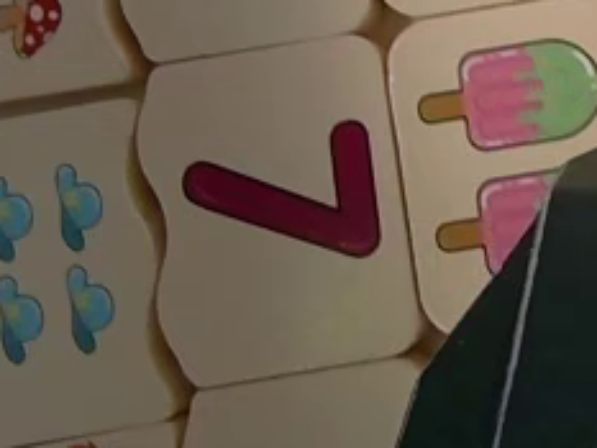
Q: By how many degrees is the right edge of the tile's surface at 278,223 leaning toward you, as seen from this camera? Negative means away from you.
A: 25
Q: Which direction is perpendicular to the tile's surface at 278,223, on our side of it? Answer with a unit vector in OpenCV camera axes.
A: (-0.40, 0.08, -0.91)
